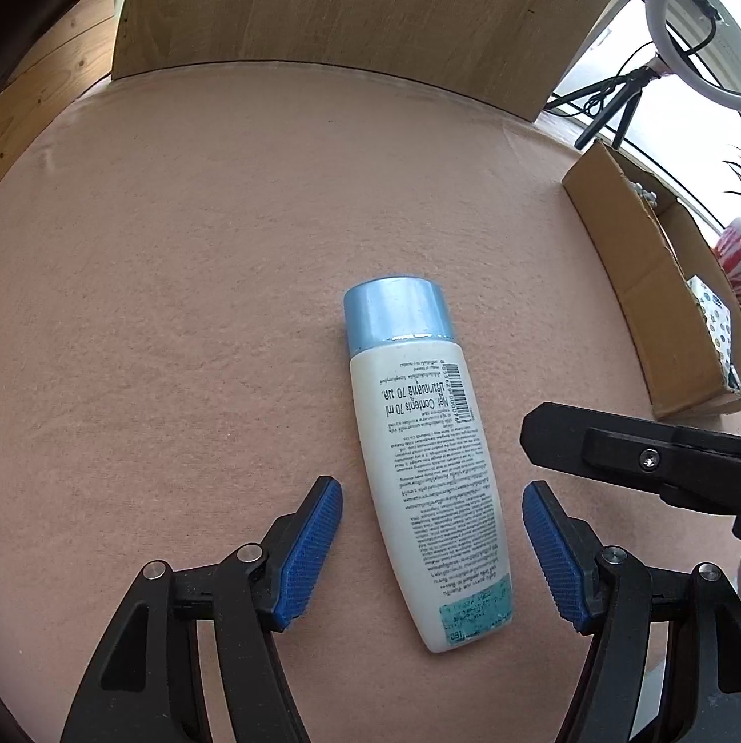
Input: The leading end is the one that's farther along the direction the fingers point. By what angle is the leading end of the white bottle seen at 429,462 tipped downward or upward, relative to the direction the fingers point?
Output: 63° up
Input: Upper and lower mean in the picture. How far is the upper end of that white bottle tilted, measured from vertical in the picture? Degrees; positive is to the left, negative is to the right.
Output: 13
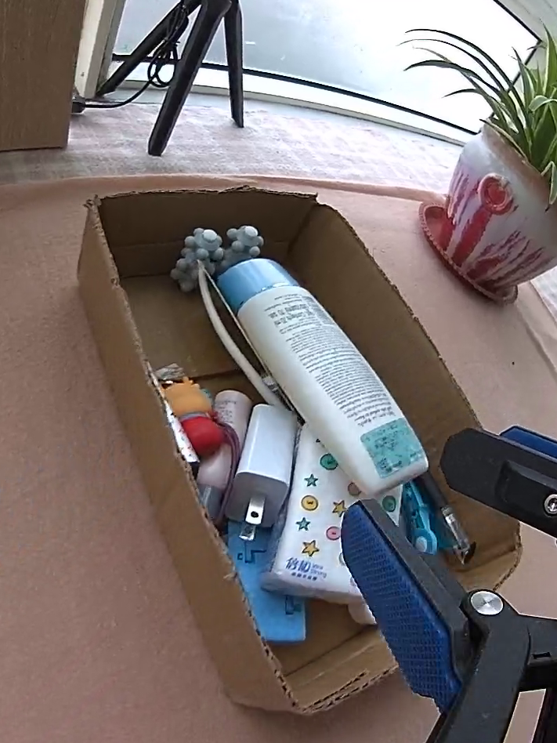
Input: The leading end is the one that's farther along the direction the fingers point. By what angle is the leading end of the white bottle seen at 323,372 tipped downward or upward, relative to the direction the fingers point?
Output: 33° up
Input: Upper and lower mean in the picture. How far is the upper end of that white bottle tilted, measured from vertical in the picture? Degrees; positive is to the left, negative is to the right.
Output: 36
